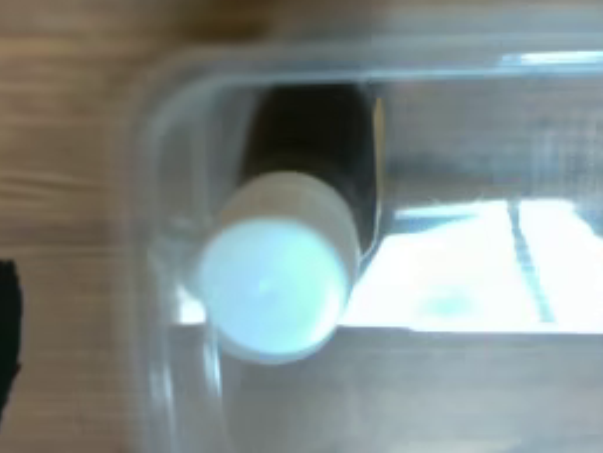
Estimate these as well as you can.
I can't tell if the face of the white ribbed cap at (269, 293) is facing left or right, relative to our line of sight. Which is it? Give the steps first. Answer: Normal (right, down, forward): (-0.15, 0.45, -0.88)
Result: Left.
